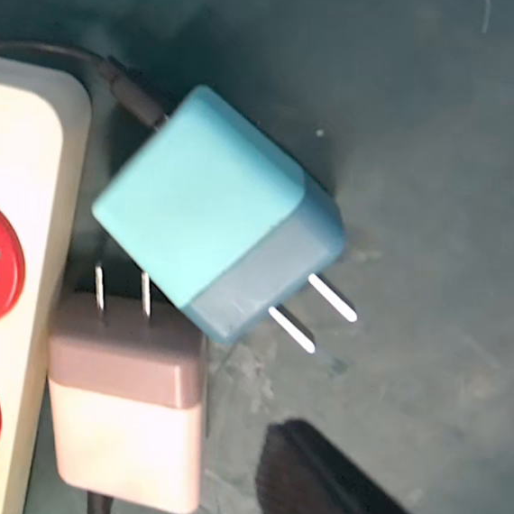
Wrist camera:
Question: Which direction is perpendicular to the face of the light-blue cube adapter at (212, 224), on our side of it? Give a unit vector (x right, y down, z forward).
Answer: (0.01, 0.36, -0.93)

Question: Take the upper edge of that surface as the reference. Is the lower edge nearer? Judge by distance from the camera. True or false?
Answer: False.

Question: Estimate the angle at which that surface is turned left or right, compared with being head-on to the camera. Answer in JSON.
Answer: {"direction": "left", "degrees": 3}

